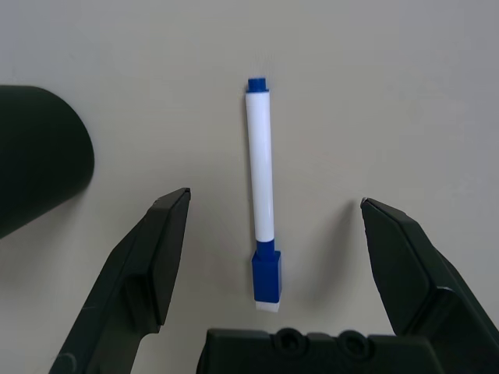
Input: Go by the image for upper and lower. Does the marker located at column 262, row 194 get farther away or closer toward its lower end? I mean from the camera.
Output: Farther away.
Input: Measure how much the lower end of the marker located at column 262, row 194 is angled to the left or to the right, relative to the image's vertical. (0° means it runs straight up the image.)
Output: 3 deg to the right.
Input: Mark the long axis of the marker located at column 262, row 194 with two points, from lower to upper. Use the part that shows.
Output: column 268, row 312 and column 256, row 78
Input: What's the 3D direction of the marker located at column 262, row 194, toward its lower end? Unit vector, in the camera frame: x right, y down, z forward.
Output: x=0.06, y=0.96, z=0.28
